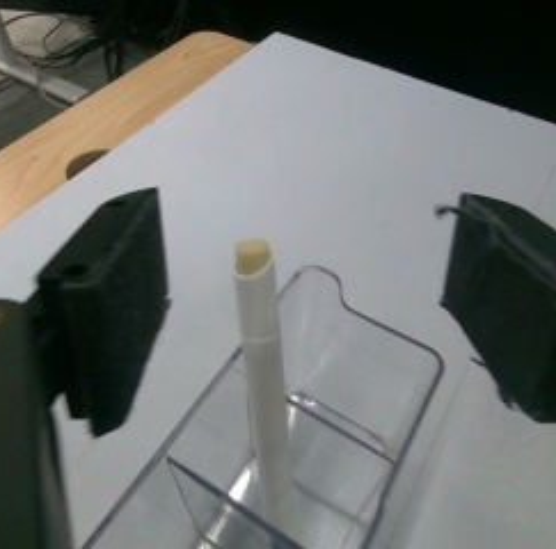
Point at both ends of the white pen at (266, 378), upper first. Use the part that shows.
(251, 240) and (282, 532)
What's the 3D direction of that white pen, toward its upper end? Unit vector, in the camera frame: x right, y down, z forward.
(-0.07, -0.87, -0.50)
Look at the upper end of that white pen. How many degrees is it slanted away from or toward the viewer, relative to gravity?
Away from the viewer by 20°.
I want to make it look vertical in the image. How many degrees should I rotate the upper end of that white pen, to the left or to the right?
Turn it to the right by 6°.
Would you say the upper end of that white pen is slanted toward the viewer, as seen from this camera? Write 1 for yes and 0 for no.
1
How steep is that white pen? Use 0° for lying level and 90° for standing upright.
69°.
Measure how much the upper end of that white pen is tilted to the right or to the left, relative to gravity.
To the left by 7°.
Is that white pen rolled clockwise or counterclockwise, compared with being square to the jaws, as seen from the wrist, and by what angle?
Counterclockwise by 4°.
